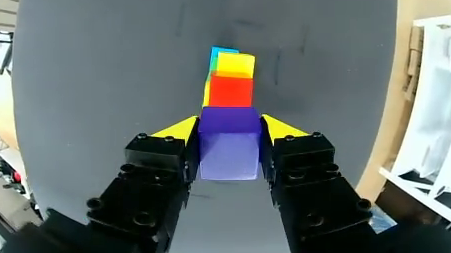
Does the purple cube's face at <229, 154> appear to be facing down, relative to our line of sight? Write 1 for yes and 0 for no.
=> 1
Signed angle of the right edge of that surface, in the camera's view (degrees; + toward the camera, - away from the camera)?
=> -2
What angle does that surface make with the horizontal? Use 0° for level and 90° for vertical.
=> 5°
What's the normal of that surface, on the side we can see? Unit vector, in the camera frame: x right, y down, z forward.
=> [0.00, 0.44, -0.90]
